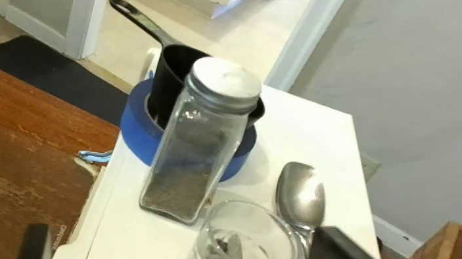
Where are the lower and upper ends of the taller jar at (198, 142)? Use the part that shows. (163, 217) and (234, 62)
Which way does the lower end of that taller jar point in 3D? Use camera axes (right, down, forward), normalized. [-0.37, 0.79, 0.48]
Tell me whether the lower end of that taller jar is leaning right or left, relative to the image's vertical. Left
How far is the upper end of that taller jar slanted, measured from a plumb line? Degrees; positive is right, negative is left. -1
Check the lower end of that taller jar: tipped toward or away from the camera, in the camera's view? Away
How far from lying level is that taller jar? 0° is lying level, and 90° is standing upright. 87°
